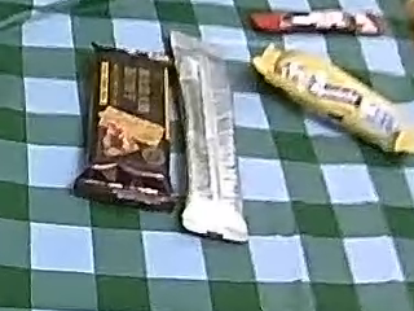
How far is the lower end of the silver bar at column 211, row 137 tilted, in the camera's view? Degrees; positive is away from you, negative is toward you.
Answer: -47
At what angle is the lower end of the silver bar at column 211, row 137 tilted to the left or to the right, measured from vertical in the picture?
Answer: Right by 5 deg.
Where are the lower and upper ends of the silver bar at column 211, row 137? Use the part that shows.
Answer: column 219, row 245 and column 198, row 28
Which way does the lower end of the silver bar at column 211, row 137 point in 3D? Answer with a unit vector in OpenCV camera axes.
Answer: (0.07, 0.70, -0.71)
